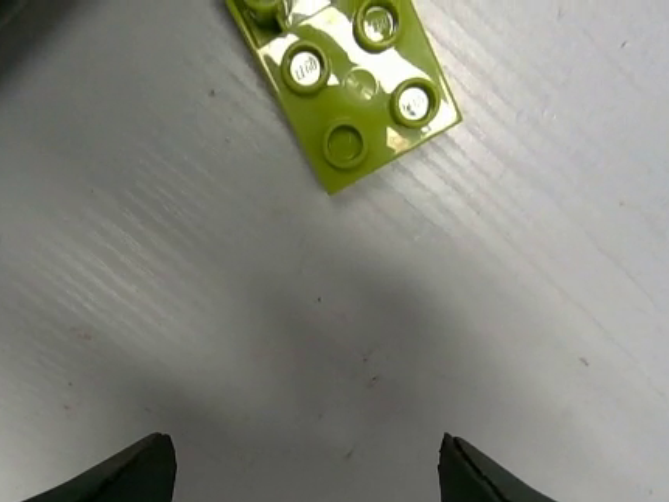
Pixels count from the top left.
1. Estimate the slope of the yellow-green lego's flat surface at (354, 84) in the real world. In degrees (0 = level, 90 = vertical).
2°
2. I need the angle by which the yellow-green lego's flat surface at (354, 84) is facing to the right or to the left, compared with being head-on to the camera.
5° right
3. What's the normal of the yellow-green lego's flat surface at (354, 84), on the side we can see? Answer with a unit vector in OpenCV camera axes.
(0.06, 0.12, -0.99)
